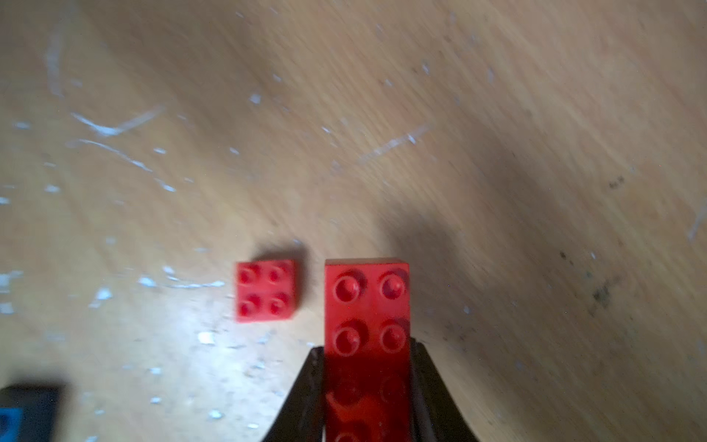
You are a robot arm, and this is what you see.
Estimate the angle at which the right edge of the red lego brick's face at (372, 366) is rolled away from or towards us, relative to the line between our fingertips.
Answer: Away by 3 degrees
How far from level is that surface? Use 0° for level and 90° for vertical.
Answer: 2 degrees
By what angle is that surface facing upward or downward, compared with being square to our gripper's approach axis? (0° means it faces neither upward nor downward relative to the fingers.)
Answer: Up by 33 degrees
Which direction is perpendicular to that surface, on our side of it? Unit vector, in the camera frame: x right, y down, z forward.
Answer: [0.04, -0.11, -0.99]
